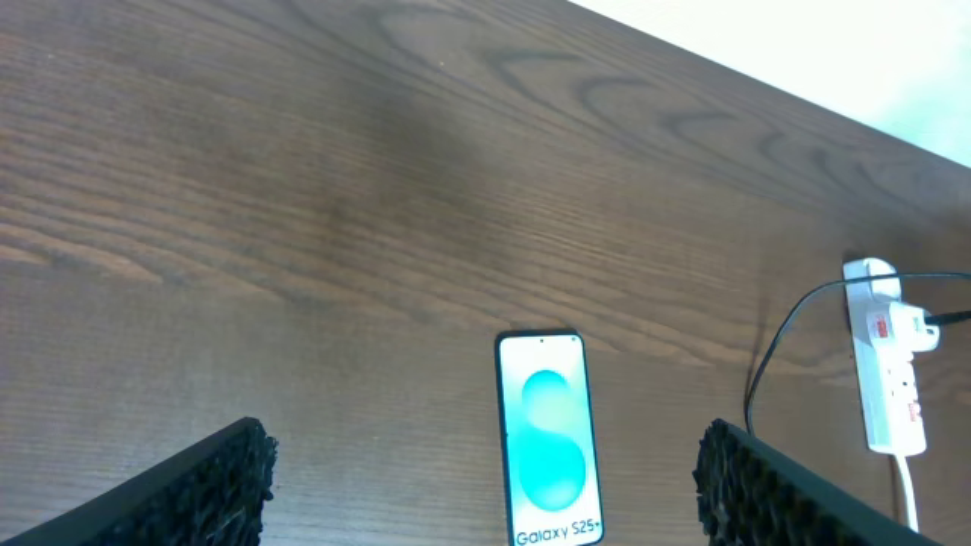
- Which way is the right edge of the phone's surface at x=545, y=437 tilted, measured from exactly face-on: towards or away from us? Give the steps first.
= Normal (right, down, forward): (0.33, -0.23, -0.92)
Result: Away
